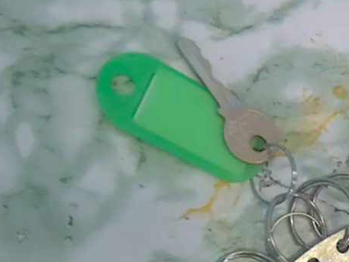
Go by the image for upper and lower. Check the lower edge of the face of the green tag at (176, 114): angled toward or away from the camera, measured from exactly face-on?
toward
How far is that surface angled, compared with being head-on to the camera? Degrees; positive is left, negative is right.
-2
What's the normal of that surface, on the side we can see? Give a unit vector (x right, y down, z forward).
x=0.02, y=-0.23, z=-0.97
